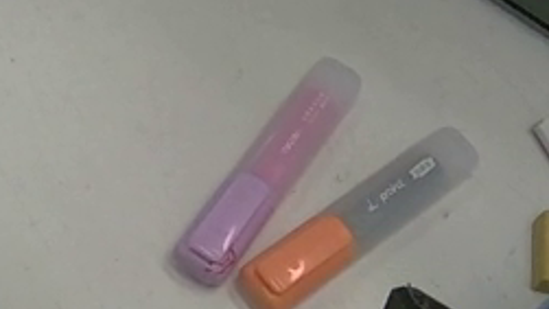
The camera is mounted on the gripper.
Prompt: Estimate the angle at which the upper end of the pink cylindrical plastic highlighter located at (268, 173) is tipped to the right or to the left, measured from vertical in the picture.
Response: To the right by 37 degrees.

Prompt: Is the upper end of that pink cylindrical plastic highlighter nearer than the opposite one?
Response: No.

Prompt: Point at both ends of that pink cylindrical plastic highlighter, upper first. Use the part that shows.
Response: (347, 66) and (190, 277)

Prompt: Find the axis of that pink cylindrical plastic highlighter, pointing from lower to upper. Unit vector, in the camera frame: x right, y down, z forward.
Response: [0.50, -0.66, 0.56]

